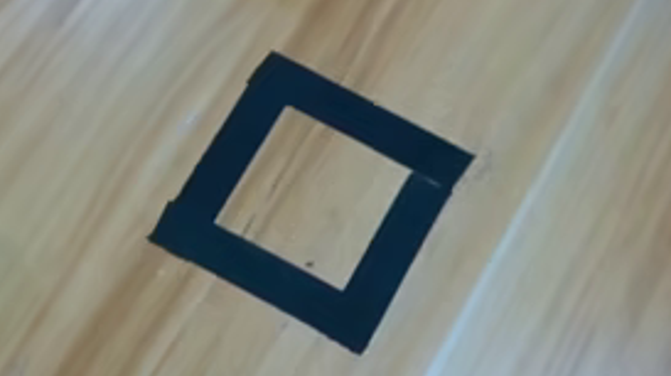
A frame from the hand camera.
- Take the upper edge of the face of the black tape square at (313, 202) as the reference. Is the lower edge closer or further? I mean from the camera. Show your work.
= Normal (right, down, forward): x=-0.03, y=-0.41, z=-0.91
Result: Closer
